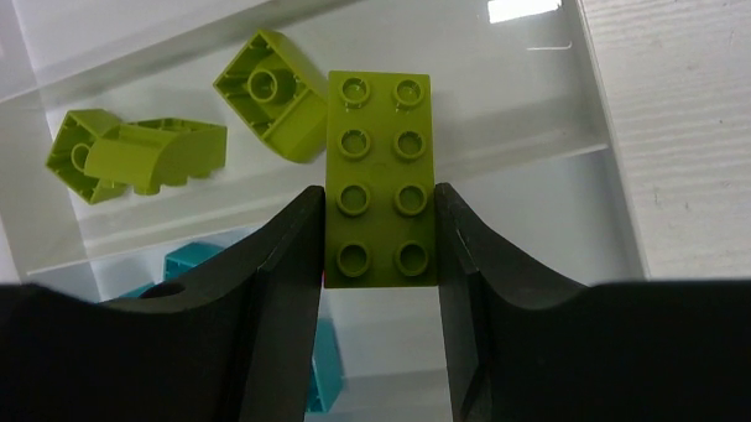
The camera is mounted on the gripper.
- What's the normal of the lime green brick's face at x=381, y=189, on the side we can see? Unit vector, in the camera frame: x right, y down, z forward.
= (0.08, -0.08, -0.99)
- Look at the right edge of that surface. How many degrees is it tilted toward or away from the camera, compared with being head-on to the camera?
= 5 degrees away from the camera
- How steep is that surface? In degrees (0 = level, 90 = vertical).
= 30 degrees
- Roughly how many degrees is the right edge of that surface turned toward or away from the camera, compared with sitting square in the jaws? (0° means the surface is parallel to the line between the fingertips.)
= 8 degrees away from the camera
